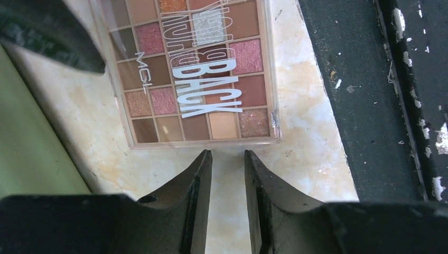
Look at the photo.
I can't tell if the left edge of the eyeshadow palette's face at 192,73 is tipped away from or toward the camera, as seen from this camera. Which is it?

Away from the camera.

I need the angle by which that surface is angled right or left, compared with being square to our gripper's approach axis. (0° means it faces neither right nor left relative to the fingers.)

17° left.

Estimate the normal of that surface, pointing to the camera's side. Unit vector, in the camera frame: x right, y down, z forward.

(-0.27, 0.30, -0.92)

